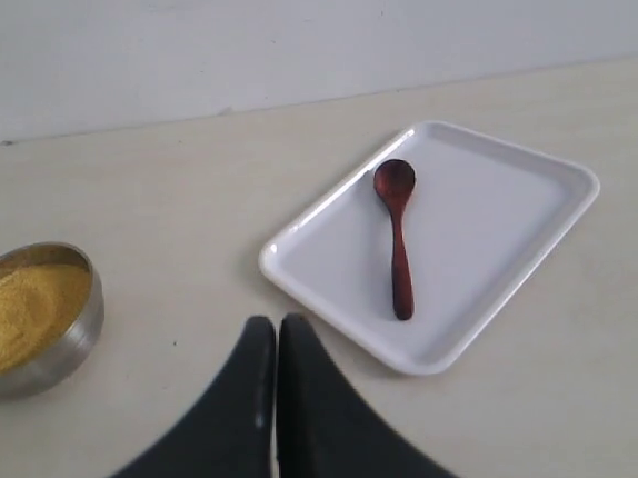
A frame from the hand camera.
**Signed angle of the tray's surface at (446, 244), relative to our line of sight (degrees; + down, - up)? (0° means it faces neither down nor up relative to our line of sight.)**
-42

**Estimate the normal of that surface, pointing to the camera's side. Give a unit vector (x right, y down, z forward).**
(-0.18, -0.67, -0.72)

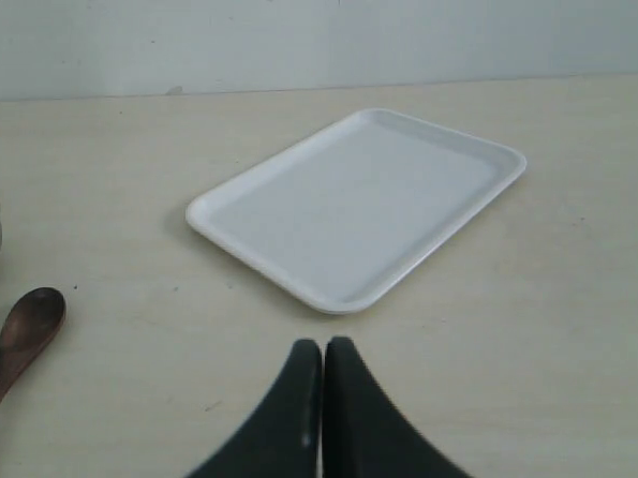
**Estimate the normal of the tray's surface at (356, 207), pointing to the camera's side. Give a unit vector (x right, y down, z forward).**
(-0.07, -0.77, -0.63)

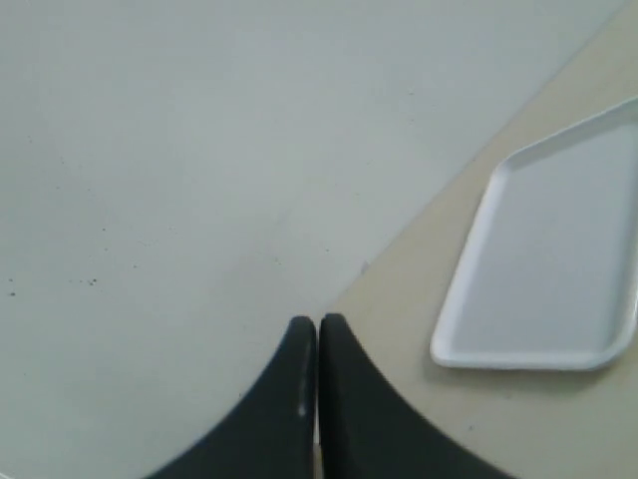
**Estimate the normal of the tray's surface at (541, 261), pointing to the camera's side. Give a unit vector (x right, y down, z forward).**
(-0.78, -0.56, -0.27)

